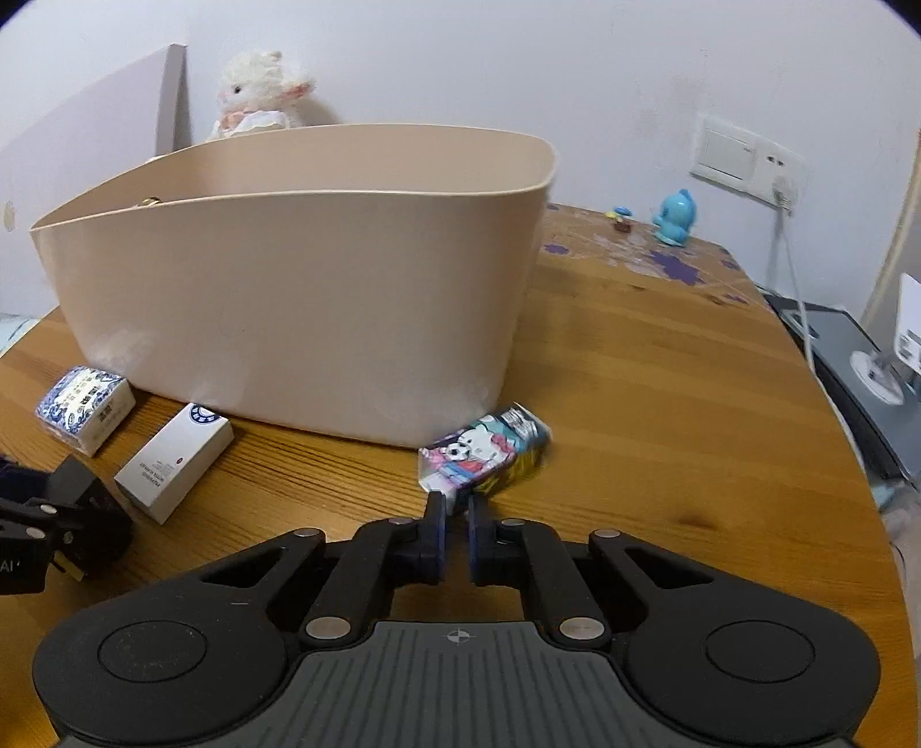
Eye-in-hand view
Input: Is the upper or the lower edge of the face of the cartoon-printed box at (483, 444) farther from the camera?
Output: the upper edge
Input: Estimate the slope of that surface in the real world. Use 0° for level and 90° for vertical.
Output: 3 degrees
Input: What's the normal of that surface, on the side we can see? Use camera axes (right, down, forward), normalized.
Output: (0.07, -0.75, -0.66)
